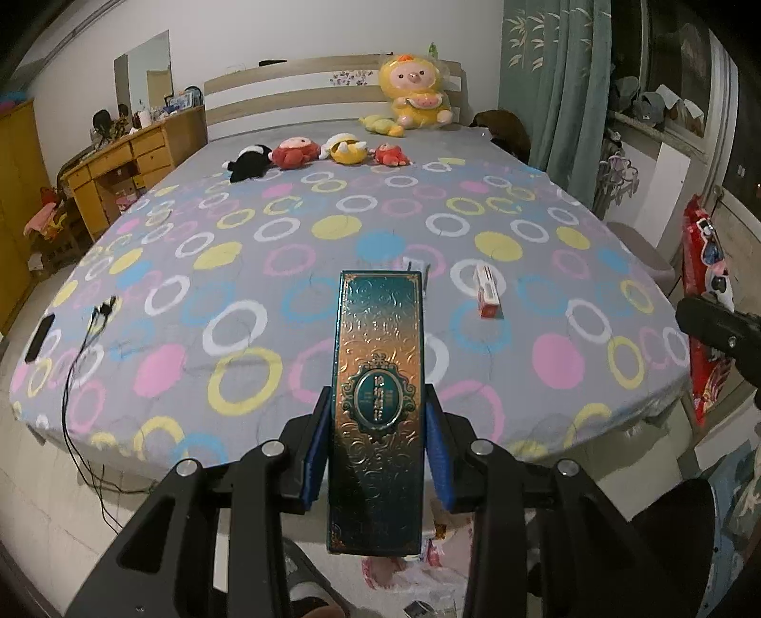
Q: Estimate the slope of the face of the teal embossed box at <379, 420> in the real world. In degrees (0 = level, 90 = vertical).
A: 20°
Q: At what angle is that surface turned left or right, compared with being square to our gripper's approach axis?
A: 2° left
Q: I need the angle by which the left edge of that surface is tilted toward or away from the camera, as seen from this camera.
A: 1° away
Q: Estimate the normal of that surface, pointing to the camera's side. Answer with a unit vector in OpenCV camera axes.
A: [-0.01, -0.42, -0.91]
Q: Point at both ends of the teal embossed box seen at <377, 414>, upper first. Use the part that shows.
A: <382, 270> and <372, 555>
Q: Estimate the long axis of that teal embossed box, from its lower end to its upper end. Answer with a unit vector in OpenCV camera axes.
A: [0.03, -0.91, 0.42]
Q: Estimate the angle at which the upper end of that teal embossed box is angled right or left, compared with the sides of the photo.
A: 2° right
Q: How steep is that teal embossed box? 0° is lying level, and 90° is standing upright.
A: 20°
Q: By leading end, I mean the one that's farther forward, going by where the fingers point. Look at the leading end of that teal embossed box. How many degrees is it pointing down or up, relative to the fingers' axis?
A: 52° up
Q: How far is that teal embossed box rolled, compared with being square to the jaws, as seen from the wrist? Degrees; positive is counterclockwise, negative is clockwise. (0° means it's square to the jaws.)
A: -2
